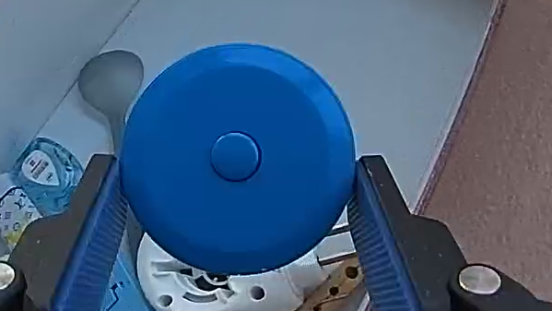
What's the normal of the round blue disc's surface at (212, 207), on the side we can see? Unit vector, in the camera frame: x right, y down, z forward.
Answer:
(0.04, -0.06, -1.00)
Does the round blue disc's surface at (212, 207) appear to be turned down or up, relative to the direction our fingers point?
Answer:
Up.
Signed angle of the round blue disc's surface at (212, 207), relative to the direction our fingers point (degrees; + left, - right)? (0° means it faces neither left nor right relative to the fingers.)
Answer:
3
